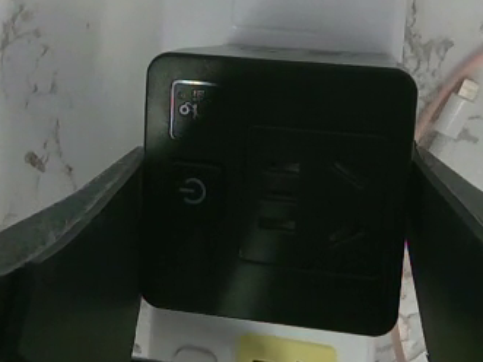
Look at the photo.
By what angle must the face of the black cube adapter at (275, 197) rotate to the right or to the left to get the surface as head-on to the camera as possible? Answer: turn it right by 7 degrees
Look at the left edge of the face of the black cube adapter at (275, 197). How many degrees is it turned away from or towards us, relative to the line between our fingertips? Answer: away by 6 degrees
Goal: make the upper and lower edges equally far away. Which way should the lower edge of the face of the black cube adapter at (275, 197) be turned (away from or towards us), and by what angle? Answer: turn it towards us by 16 degrees
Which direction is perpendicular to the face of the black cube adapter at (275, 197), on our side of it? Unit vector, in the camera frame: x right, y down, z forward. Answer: [-0.18, 0.24, -0.95]
